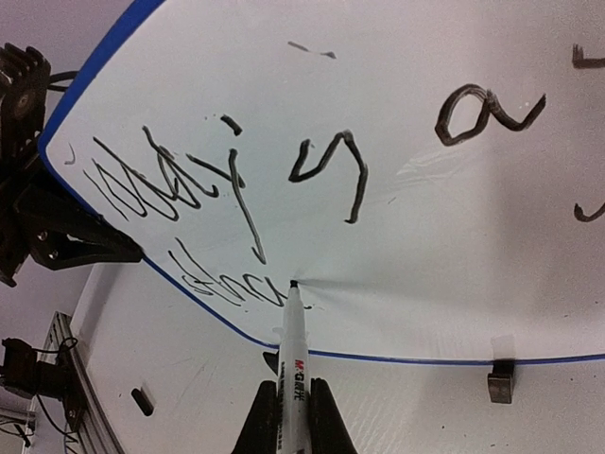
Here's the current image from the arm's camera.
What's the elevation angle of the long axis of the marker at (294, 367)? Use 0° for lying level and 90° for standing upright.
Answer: 27 degrees
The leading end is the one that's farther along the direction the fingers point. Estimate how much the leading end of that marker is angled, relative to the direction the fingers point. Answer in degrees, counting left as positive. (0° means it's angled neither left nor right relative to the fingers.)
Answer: 0
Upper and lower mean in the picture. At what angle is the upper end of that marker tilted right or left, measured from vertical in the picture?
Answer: 0 degrees
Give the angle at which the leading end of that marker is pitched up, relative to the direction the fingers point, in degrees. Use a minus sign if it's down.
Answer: -1
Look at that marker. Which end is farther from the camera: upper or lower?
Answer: The upper end
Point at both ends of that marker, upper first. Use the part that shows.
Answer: (294, 281) and (293, 453)
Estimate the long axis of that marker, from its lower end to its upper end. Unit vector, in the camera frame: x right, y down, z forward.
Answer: x=-0.02, y=-0.42, z=0.91
